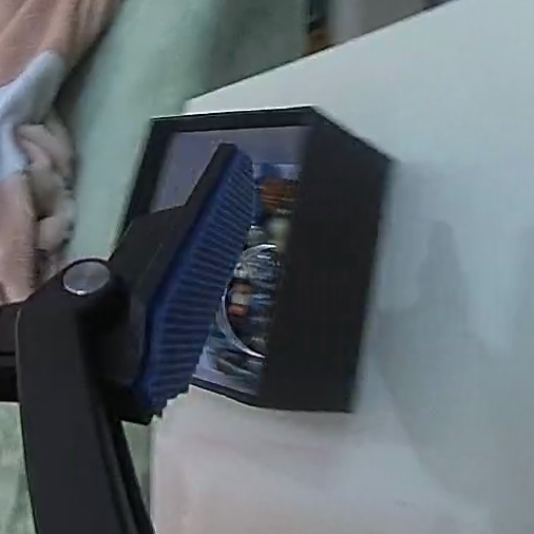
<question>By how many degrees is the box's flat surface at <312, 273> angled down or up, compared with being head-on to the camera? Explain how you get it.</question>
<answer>Normal (right, down, forward): x=0.72, y=0.08, z=-0.69
Result: 7 deg down</answer>
